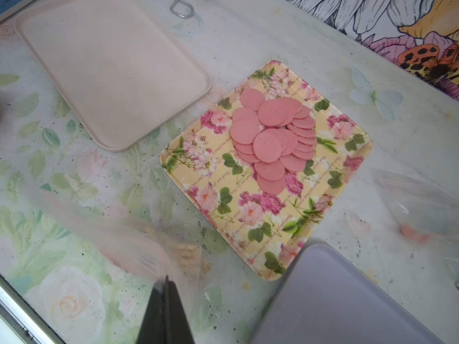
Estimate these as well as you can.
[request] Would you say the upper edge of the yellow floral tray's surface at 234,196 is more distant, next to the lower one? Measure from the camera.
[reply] yes
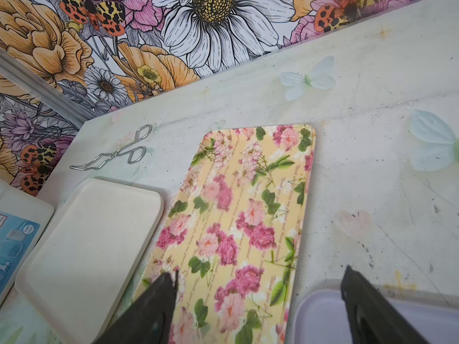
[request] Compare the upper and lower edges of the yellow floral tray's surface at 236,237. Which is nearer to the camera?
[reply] lower
